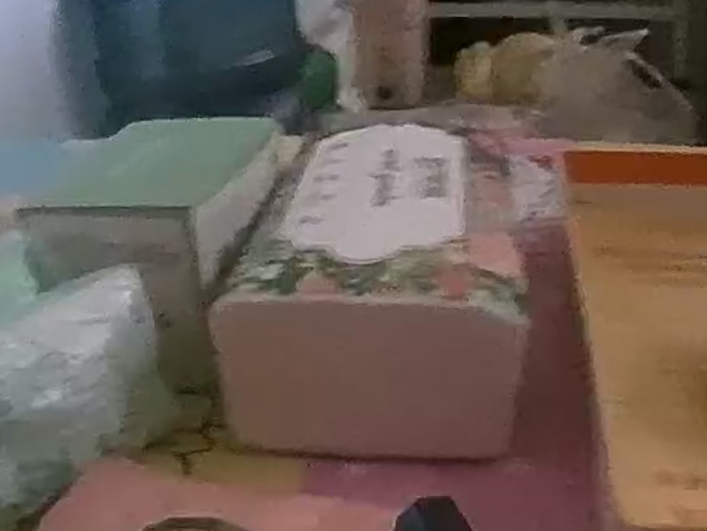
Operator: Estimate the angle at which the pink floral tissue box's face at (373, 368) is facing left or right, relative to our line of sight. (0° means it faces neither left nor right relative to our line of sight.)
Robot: left by 8°
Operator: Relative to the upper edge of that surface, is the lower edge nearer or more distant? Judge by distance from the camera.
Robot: more distant
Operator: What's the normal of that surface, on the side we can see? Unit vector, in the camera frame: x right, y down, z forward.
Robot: x=-0.12, y=0.47, z=-0.87
